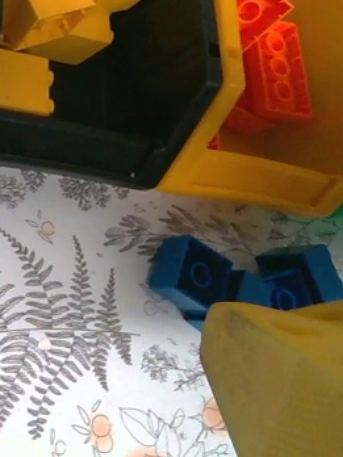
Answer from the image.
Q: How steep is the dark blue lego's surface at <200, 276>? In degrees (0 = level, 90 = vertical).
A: 5 deg
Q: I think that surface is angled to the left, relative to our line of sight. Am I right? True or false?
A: false
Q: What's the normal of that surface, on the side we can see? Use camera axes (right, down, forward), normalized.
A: x=0.60, y=-0.13, z=-0.79
